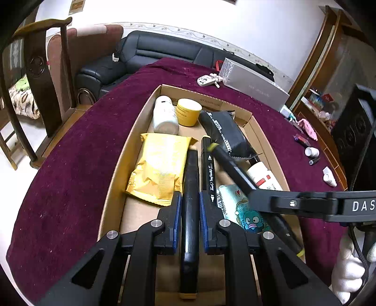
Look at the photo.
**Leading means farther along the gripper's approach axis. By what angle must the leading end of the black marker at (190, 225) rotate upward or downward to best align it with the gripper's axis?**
Turn it 32° downward

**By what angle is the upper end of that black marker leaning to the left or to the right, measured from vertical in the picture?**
2° to the right

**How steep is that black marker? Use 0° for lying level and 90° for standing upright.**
1°

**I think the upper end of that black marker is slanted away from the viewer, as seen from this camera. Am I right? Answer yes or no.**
Yes

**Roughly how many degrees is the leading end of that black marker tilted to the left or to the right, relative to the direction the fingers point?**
2° to the right

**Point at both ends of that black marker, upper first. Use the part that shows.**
(192, 148) and (188, 300)

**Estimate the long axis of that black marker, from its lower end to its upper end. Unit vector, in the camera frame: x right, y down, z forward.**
(0.03, -0.71, 0.71)

